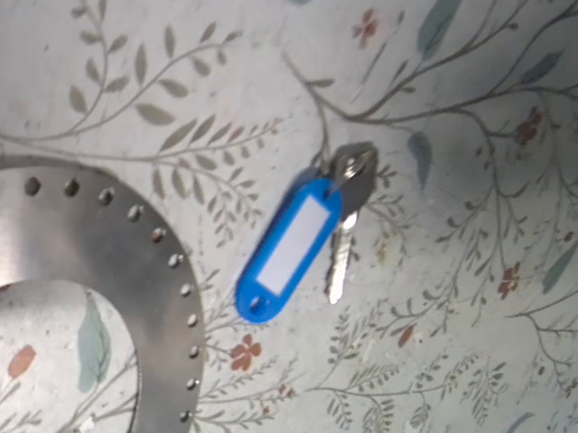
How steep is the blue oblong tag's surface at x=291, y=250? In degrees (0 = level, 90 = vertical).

5°.

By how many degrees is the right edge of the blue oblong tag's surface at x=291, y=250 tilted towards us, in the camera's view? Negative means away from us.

-51

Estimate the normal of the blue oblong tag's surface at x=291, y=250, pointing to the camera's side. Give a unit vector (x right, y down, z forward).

x=0.75, y=0.25, z=-0.62

